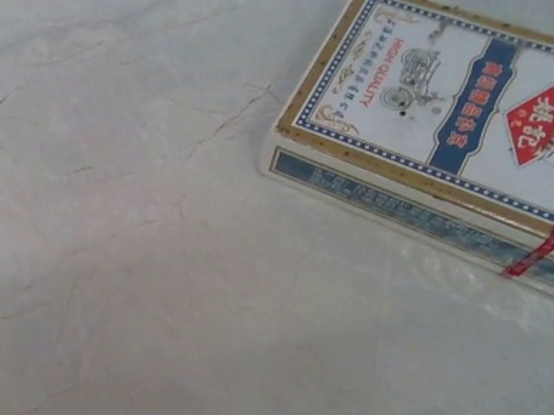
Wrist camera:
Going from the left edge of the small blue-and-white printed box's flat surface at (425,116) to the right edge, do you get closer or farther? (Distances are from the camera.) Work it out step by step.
Normal (right, down, forward): x=0.17, y=-0.51, z=-0.84
Result: farther
